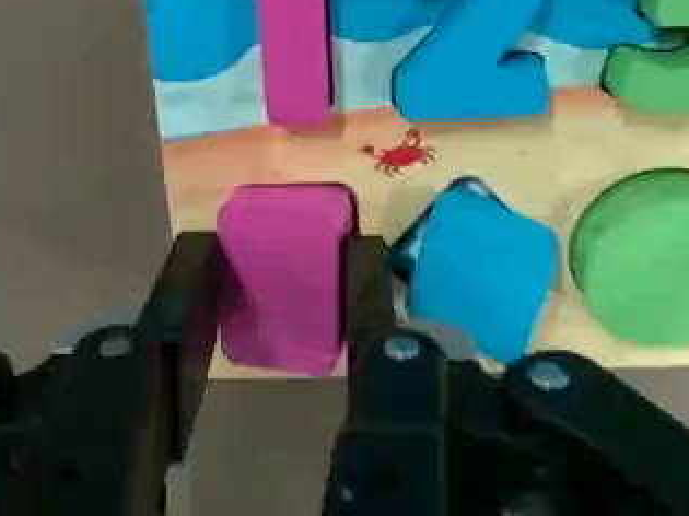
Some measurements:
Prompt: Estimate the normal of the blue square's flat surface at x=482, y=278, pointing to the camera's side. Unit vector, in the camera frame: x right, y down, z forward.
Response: (-0.02, 0.48, -0.88)

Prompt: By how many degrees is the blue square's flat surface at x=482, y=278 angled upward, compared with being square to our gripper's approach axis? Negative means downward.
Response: -5

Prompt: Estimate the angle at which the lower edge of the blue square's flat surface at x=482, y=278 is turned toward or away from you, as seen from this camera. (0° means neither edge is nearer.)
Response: Away by 30 deg.

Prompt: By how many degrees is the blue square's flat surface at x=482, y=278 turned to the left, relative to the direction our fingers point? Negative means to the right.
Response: 1

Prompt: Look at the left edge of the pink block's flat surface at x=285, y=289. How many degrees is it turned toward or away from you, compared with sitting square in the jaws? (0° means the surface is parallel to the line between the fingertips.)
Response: Away by 1 deg.

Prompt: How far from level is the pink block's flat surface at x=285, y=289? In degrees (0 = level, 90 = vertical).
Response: 6 deg.

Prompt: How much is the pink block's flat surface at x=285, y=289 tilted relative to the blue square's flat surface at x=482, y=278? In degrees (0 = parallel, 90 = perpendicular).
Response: 2 deg.

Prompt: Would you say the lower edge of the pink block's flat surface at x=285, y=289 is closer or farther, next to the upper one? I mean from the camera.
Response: Farther.

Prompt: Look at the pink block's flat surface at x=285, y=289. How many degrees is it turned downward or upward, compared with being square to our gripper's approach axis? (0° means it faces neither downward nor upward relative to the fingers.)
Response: Down by 3 deg.

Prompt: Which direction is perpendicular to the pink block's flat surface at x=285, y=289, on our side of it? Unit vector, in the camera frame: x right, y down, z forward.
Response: (-0.01, 0.46, -0.89)

